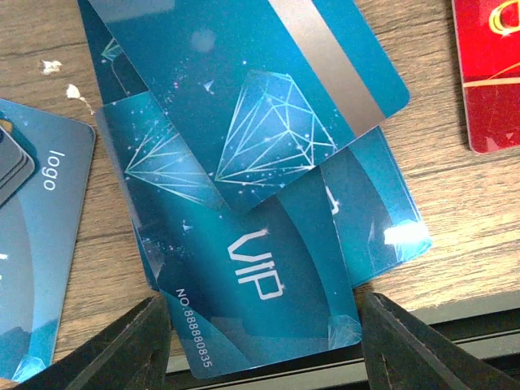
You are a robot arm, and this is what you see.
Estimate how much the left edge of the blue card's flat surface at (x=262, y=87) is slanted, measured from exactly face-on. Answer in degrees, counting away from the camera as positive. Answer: 1
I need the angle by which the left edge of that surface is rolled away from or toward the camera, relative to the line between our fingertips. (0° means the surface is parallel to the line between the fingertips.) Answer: 1° away.
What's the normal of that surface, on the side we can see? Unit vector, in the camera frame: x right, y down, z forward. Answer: (-0.03, 0.12, -0.99)
